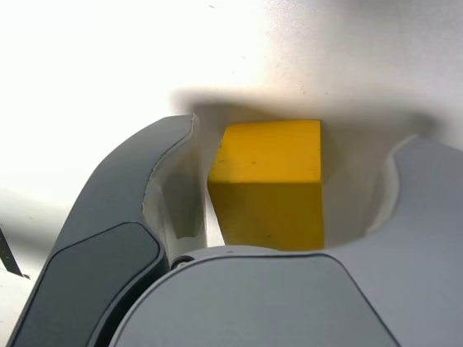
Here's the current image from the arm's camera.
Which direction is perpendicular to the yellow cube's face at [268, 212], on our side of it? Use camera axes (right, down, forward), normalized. (-0.17, 0.59, -0.79)
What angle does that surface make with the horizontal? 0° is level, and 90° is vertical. 5 deg
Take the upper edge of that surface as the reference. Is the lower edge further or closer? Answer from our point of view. Further
